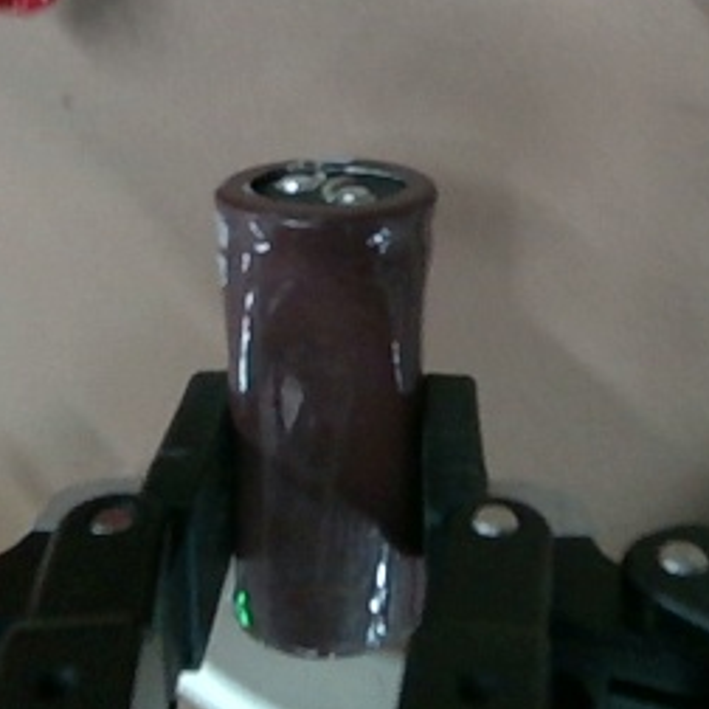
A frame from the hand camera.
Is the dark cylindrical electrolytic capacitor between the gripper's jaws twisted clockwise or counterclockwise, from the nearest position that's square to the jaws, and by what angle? 0°
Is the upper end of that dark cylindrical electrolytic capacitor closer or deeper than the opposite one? closer
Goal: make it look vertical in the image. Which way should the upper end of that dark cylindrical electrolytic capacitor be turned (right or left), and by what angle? turn it 2° right
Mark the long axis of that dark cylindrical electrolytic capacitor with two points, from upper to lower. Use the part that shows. (318, 161) and (332, 654)
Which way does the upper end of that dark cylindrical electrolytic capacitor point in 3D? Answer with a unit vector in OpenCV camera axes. [-0.03, -0.92, -0.39]
